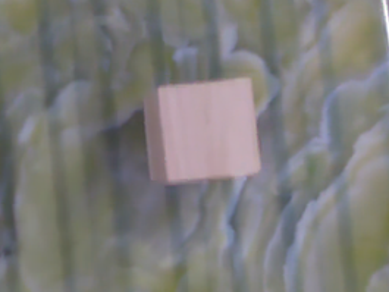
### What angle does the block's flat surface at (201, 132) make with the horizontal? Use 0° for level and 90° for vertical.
3 degrees.

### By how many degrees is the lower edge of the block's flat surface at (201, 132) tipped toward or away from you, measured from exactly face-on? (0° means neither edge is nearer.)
Toward me by 3 degrees.

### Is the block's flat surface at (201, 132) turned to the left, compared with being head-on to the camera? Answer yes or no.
No.

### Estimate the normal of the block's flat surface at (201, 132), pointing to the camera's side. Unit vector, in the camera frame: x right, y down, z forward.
x=0.30, y=-0.02, z=-0.95

